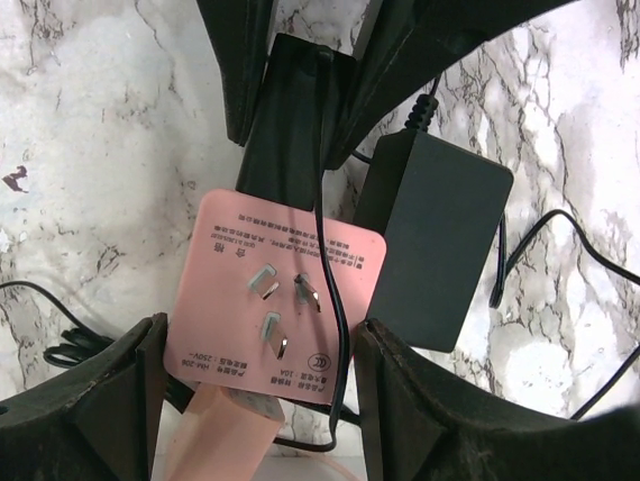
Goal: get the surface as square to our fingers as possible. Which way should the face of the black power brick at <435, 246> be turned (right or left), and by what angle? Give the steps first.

Normal (right, down, forward): (0.30, 0.15, -0.94)
Fingers: (-0.06, -0.71, 0.70)
Result: turn it left by 16 deg

